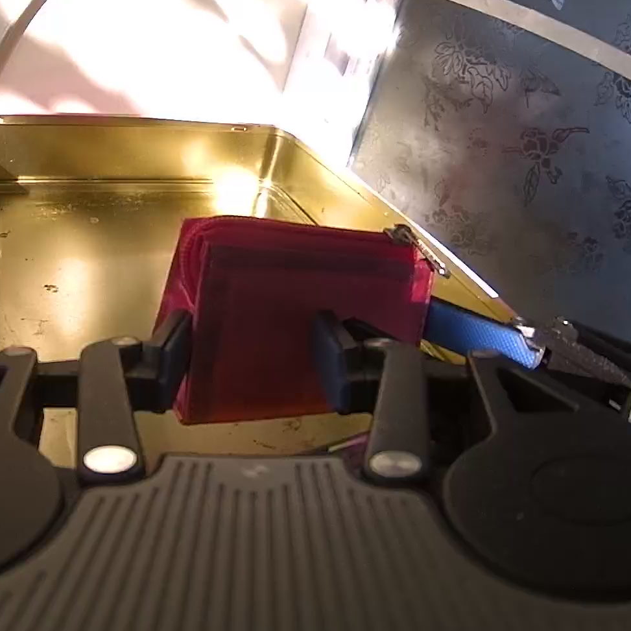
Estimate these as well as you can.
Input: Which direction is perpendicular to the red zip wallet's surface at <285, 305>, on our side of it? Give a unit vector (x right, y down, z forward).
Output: (0.52, 0.24, -0.82)
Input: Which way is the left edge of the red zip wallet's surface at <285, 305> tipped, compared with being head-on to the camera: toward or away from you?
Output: toward
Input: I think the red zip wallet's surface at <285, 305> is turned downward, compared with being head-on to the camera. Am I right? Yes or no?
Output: yes
